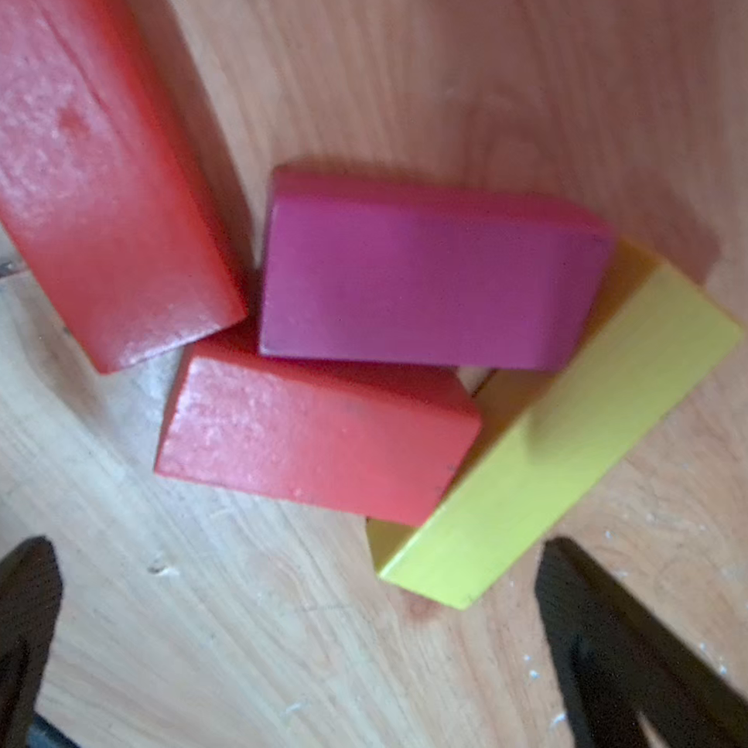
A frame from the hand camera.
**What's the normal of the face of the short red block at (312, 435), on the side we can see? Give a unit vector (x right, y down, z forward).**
(0.25, 0.55, -0.80)

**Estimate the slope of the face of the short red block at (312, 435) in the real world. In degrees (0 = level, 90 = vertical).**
2°

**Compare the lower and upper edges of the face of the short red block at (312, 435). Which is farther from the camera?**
lower

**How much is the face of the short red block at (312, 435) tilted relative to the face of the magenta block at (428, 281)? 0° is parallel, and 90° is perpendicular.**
3°

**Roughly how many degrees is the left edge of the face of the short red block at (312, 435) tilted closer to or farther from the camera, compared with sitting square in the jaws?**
closer by 7°

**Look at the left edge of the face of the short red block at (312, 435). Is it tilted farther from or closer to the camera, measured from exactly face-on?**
closer

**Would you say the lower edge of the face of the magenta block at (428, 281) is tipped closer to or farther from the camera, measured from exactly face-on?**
farther

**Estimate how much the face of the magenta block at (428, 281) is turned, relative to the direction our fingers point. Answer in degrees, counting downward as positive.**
-1

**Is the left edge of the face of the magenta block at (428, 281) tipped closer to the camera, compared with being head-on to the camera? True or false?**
true

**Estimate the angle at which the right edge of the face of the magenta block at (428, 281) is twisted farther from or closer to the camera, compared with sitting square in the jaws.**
farther by 5°

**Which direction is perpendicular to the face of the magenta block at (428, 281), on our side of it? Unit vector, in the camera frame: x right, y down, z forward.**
(0.22, 0.59, -0.78)

